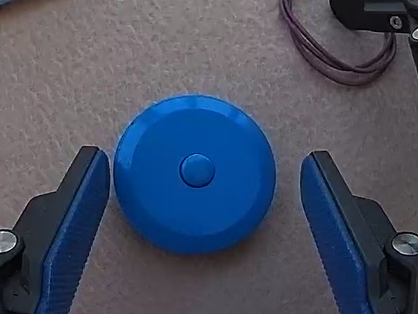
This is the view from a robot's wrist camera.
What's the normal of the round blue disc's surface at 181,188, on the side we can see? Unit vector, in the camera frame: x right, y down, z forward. x=0.12, y=-0.10, z=-0.99
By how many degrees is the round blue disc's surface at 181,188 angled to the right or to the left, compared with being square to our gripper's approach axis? to the right by 7°
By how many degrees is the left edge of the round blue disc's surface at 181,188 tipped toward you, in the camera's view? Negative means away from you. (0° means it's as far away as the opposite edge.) 3
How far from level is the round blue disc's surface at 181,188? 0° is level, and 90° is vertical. 7°
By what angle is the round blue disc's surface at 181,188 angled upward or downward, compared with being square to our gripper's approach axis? upward by 36°
